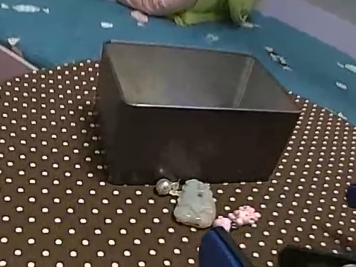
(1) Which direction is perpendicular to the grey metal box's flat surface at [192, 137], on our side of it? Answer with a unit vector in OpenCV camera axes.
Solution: (0.29, 0.61, -0.74)
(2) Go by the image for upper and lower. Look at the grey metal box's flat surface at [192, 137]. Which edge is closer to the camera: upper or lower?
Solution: upper
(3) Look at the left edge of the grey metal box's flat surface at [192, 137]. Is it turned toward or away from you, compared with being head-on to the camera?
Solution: toward
